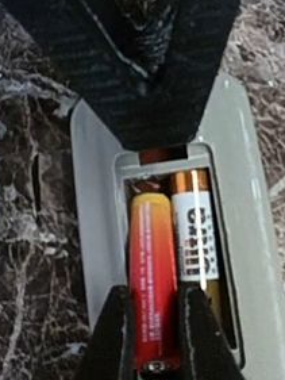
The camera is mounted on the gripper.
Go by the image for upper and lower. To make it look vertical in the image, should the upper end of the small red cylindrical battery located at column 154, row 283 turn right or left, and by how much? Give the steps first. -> Ends: upper column 150, row 193; lower column 157, row 372
Result: Turn it 2° right
